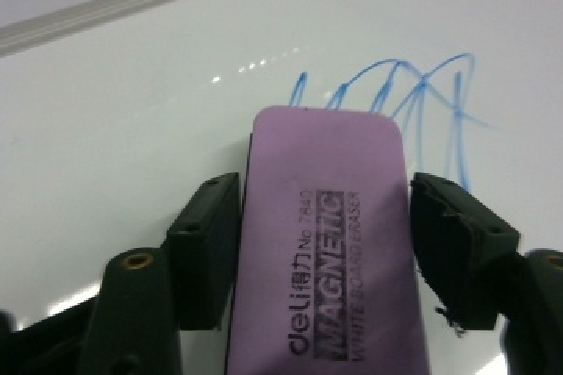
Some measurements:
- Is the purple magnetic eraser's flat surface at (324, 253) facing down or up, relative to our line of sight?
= up
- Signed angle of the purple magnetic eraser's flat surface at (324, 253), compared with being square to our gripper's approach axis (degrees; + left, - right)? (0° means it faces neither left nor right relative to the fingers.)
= -3
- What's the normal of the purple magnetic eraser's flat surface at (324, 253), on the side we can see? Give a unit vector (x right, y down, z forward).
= (0.01, -0.45, -0.90)
